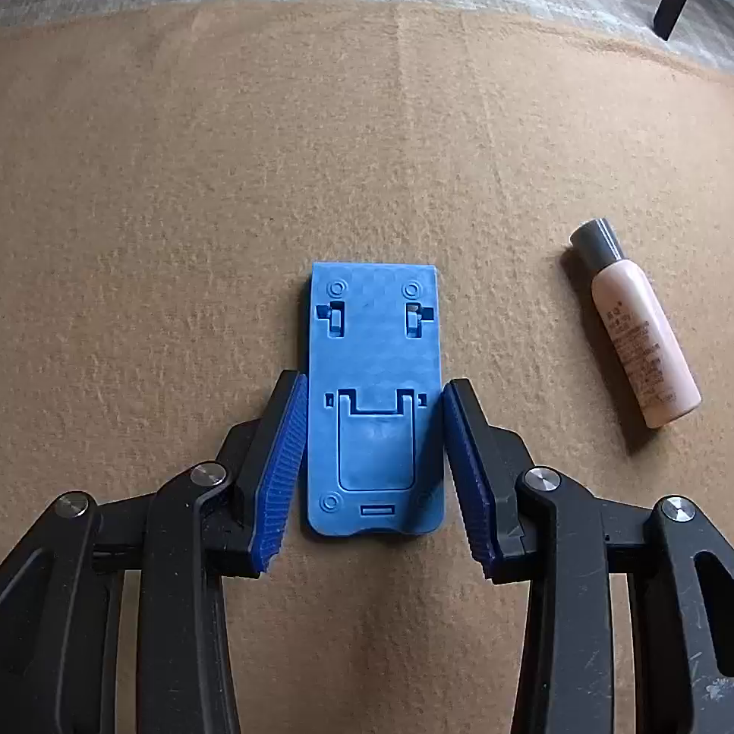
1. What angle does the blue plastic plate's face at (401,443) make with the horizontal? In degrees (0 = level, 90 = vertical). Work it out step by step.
Normal (right, down, forward): (0.06, -0.16, -0.99)
Up: (0.10, -0.22, -0.97)
Result: 4°
